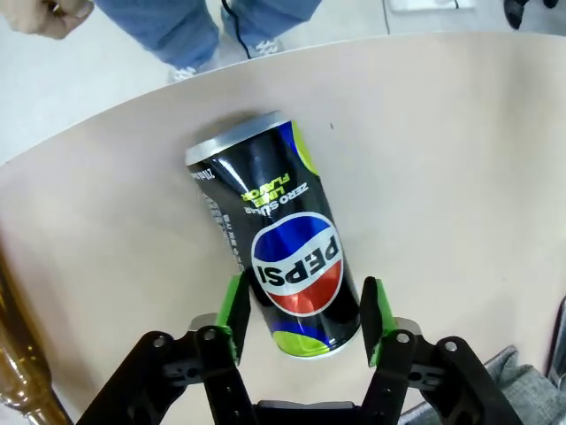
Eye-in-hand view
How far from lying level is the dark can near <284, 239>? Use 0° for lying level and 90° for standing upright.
8°.
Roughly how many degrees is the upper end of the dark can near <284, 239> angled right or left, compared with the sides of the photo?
Left by 24°.
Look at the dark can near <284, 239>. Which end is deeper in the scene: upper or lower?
The lower end.
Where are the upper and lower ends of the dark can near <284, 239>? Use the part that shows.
<234, 126> and <334, 351>
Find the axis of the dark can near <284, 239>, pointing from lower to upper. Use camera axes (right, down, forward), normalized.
(-0.40, -0.91, -0.14)
